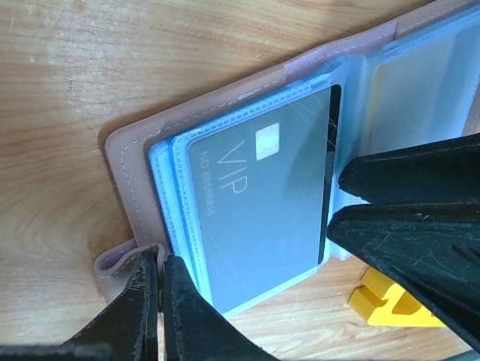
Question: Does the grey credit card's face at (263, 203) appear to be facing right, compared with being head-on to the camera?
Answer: Yes.

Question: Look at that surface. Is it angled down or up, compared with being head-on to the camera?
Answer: Down.

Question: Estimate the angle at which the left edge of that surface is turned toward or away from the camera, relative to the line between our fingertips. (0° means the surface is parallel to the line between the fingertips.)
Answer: 24° toward.

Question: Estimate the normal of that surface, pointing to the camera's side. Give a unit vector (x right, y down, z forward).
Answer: (0.53, 0.50, -0.69)

